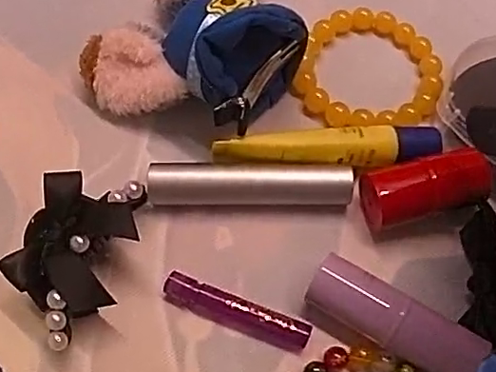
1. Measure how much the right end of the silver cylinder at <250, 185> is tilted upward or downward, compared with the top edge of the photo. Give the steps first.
Ends: right <354, 184>; left <145, 186>
Result: 0 deg
